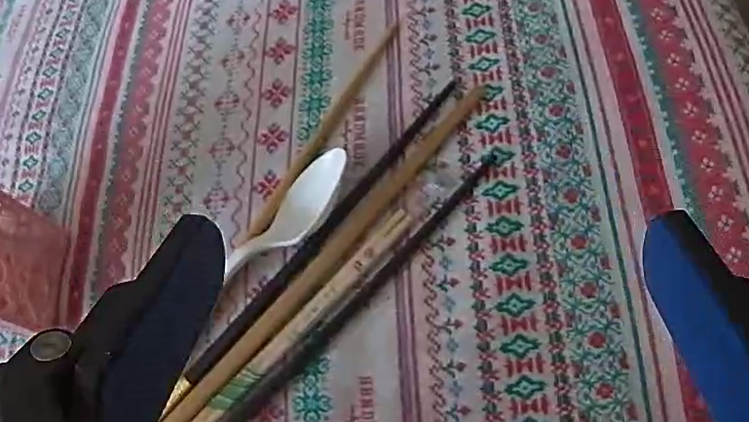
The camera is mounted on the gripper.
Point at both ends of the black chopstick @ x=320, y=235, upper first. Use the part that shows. x=456, y=80 and x=183, y=386
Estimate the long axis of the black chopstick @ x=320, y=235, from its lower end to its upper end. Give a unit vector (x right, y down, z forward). (0.65, -0.75, 0.09)
